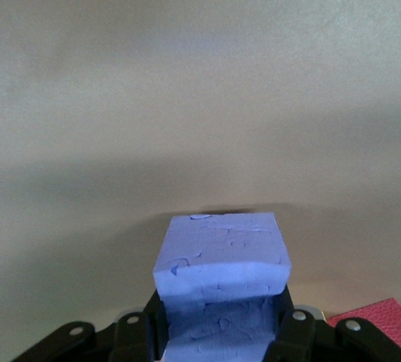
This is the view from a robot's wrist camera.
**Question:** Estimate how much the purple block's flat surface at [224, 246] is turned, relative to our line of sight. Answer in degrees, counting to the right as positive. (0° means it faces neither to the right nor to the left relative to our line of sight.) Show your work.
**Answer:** Normal (right, down, forward): (-0.06, -0.95, -0.31)
Result: -5

